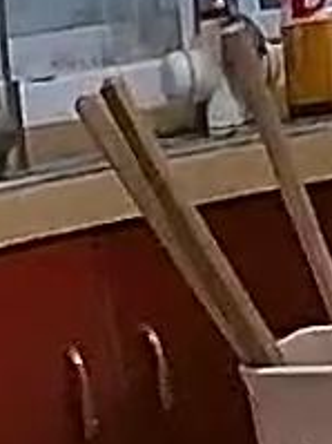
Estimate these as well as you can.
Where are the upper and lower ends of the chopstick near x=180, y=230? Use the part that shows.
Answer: x=91, y=93 and x=272, y=366
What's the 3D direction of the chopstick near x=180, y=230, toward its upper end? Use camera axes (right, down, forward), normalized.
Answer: x=-0.57, y=-0.82, z=-0.10
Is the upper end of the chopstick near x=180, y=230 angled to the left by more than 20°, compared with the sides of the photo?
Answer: Yep.
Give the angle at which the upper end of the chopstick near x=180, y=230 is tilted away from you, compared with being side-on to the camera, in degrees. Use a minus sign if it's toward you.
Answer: -7
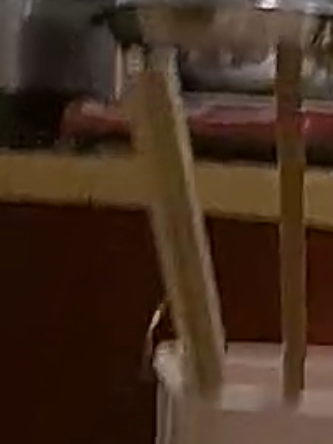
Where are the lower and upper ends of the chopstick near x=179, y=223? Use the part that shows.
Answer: x=211, y=396 and x=144, y=51
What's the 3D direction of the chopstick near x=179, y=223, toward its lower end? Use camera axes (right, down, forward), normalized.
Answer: x=0.17, y=0.88, z=0.45
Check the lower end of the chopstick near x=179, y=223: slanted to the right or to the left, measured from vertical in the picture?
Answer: To the right.
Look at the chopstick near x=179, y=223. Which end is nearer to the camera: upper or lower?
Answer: The upper end.
